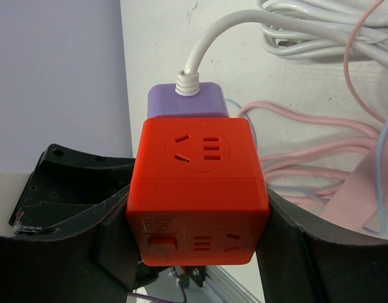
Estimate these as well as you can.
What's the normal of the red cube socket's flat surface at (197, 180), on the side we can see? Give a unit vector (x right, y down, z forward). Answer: (-0.01, -0.66, -0.75)
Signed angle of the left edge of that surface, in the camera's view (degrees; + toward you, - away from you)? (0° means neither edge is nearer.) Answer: 0
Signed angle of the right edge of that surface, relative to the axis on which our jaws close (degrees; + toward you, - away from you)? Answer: -1
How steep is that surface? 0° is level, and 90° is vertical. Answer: 72°
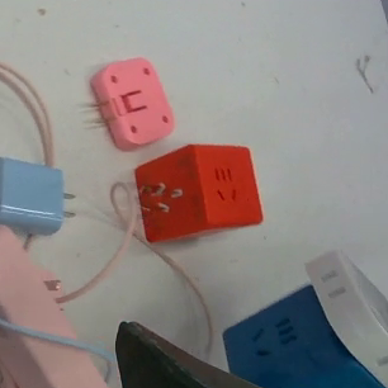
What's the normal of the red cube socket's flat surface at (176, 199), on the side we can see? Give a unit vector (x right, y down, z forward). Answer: (-0.64, 0.04, -0.76)
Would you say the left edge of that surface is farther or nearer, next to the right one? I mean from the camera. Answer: farther
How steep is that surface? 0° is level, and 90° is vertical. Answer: 90°
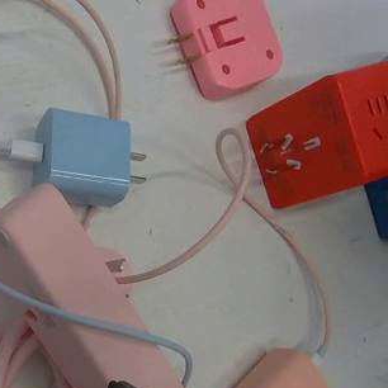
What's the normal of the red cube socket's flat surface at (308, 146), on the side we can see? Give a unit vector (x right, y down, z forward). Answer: (-0.70, 0.26, -0.66)
